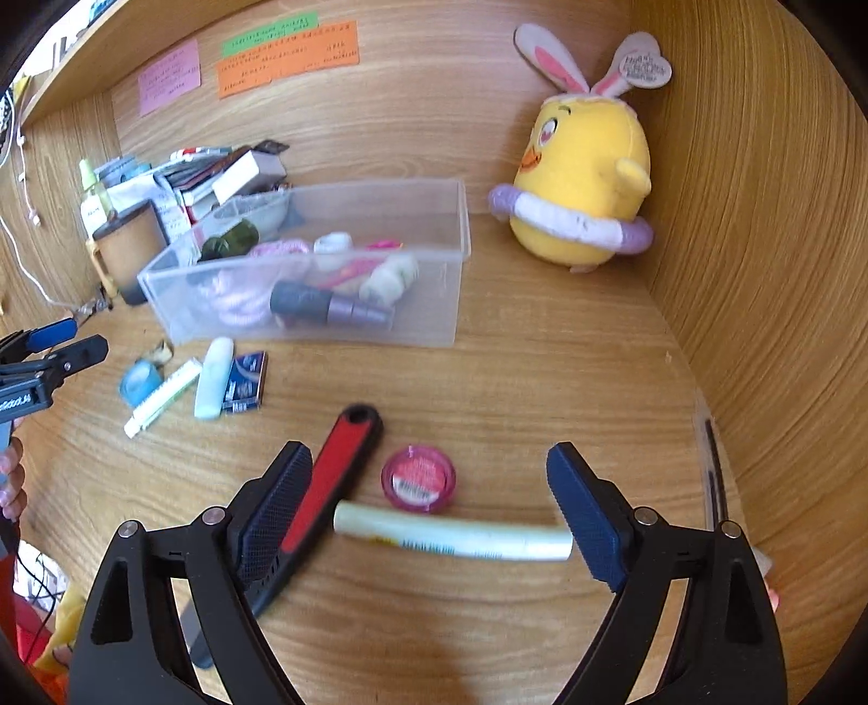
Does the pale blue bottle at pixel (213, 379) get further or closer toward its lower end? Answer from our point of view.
Closer

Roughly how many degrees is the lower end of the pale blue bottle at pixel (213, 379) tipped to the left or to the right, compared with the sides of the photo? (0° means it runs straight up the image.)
14 degrees left

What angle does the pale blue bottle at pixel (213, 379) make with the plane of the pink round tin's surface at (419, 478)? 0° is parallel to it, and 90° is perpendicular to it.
2 degrees

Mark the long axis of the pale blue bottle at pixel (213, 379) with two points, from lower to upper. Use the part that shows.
(204, 421) and (225, 337)

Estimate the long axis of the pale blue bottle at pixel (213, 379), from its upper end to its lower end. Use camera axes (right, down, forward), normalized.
[0.21, 0.73, -0.65]

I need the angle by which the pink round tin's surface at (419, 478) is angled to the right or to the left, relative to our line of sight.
2 degrees left

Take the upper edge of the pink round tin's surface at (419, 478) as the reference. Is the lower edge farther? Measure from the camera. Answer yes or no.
No

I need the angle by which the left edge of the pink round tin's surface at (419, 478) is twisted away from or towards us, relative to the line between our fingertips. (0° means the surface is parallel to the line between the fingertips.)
1 degree away

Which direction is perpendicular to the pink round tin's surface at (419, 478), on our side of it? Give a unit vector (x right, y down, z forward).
[-0.01, -0.69, -0.72]

